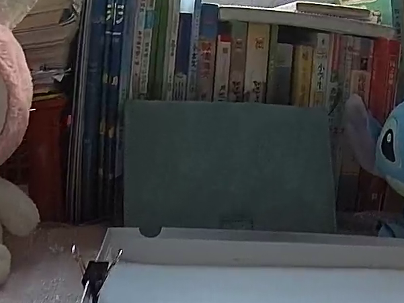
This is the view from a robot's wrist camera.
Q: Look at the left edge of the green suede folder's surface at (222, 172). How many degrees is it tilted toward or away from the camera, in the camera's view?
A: 12° toward the camera.
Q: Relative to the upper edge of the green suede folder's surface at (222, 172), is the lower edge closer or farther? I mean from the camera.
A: Closer.
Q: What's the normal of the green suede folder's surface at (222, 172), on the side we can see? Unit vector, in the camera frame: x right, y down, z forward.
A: [0.17, -0.29, -0.94]
